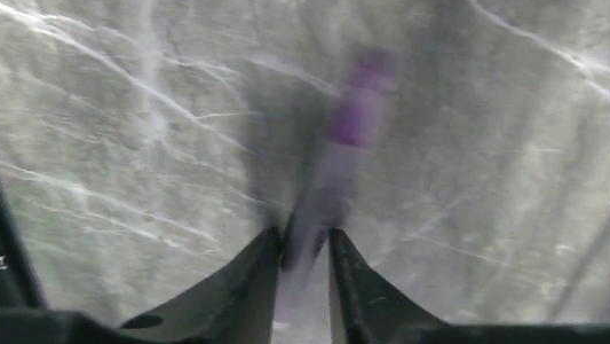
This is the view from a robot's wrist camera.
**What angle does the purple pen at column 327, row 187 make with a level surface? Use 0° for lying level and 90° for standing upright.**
1 degree

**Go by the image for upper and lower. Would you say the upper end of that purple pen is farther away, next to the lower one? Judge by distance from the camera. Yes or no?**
no

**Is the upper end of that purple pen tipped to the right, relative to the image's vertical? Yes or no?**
yes

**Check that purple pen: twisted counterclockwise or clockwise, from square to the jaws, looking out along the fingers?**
clockwise

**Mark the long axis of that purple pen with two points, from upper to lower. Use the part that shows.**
column 382, row 48 and column 273, row 325

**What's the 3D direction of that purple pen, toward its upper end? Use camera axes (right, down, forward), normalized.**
(0.29, -0.82, -0.50)

